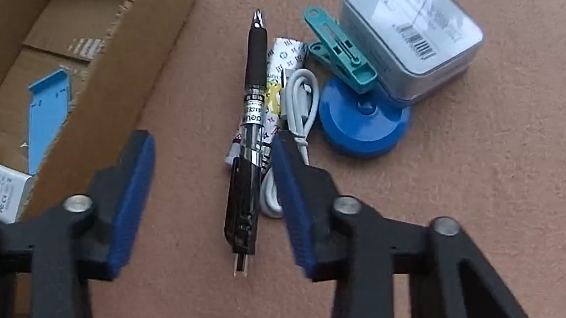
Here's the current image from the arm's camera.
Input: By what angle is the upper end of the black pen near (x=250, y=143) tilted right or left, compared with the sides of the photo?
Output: 6 degrees right.
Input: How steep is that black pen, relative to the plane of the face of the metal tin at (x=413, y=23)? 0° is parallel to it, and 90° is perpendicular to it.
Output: 8 degrees.
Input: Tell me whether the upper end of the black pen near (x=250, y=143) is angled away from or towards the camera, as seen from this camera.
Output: Away.
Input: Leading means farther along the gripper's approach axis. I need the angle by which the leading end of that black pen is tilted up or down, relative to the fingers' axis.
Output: 44 degrees up.
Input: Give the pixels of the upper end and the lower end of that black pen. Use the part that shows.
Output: (x=261, y=10) and (x=233, y=274)
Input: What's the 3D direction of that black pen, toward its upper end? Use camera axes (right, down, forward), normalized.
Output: (0.06, -0.97, 0.25)
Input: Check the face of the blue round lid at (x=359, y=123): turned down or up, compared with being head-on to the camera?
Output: Up.
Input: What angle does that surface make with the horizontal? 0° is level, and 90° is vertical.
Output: 1 degree.
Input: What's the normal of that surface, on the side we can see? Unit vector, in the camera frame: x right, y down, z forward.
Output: (-0.09, -0.25, -0.96)
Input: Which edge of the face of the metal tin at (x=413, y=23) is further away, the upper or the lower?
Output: Upper.
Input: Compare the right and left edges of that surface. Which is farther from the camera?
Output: Right.
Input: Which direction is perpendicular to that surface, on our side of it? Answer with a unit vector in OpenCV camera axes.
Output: (0.08, -0.37, -0.92)
